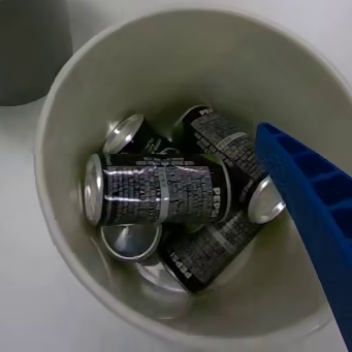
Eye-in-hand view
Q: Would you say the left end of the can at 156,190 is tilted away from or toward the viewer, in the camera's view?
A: Toward the viewer
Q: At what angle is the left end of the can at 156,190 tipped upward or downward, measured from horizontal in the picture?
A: Upward by 2°
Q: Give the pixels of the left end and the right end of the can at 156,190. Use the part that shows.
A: 84,187 and 231,192
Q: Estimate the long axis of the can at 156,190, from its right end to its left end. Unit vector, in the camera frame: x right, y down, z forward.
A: (-0.95, -0.01, -0.31)
